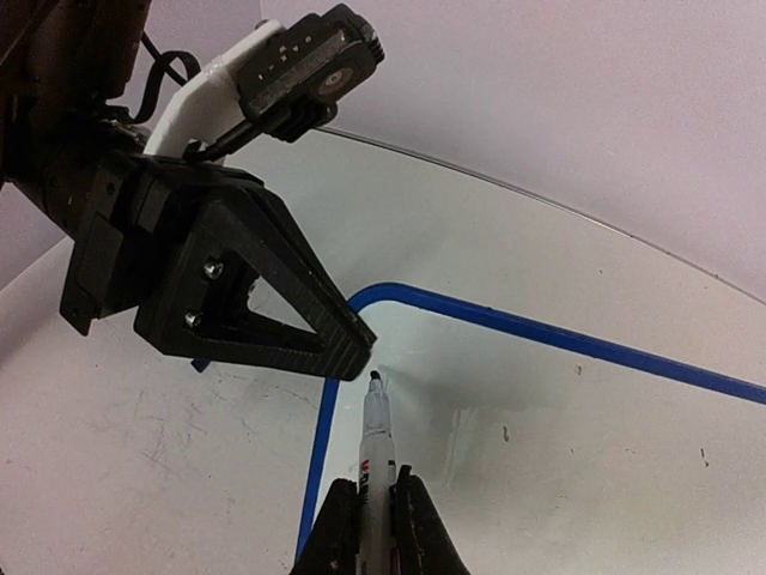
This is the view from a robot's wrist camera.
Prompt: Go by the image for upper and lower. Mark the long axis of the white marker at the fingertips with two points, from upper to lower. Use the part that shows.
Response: <376, 371> and <375, 574>

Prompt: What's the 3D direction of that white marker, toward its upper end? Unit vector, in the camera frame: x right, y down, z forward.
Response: [-0.01, -0.34, 0.94]

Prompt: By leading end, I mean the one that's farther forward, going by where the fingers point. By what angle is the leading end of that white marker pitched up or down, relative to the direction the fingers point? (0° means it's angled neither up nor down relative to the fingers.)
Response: 6 degrees down

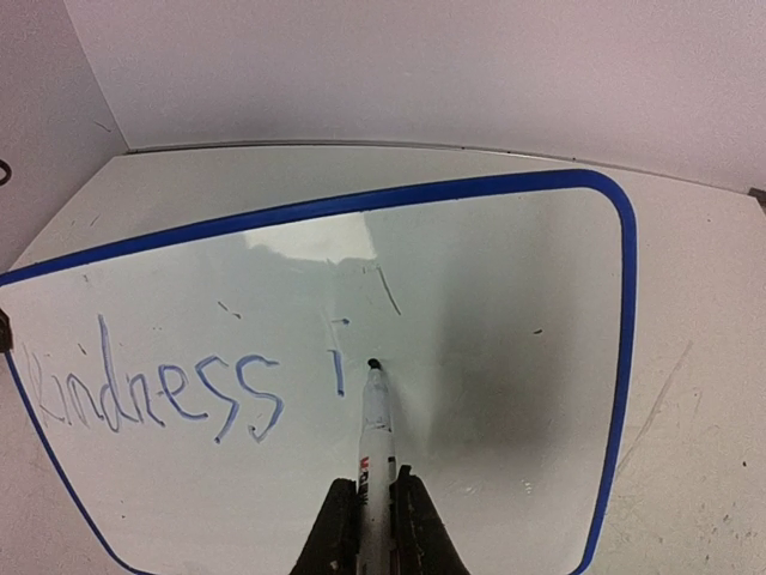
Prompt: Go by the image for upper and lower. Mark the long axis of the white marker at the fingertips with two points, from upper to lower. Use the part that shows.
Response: <379, 360> and <373, 574>

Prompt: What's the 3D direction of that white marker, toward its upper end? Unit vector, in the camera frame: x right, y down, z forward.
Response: [0.00, -0.23, 0.97]

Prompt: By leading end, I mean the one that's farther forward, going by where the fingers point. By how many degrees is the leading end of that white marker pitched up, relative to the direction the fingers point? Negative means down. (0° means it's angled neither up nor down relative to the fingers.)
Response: -13

